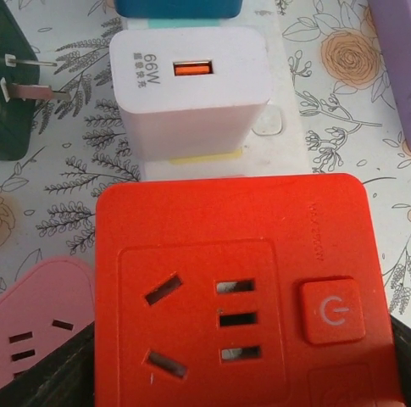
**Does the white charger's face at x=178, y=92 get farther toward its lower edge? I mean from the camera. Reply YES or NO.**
NO

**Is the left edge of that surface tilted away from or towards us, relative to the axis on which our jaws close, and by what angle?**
12 degrees towards us

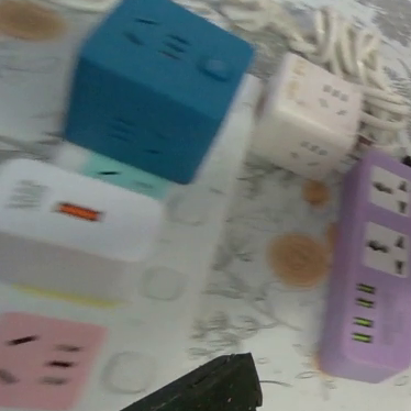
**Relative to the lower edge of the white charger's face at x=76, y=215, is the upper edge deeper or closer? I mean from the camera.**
deeper

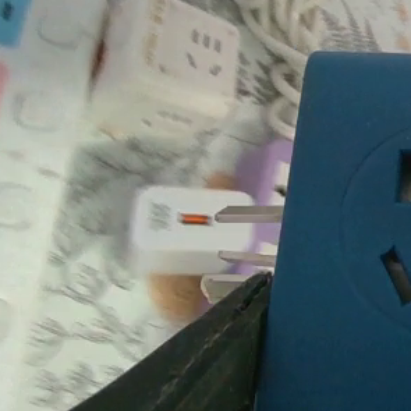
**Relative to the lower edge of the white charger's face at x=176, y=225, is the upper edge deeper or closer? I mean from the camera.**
deeper

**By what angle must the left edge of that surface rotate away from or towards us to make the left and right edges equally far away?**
turn it 9 degrees away from us

